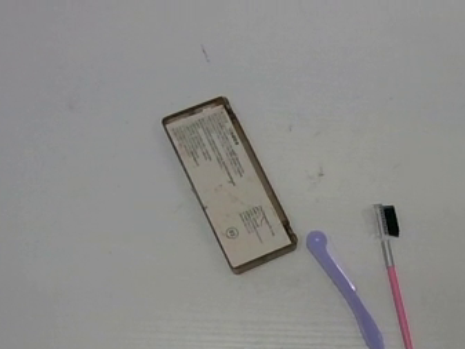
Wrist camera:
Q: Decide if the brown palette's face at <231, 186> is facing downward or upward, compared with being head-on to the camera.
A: upward
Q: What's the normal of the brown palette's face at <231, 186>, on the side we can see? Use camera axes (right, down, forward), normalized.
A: [-0.12, -0.46, -0.88]
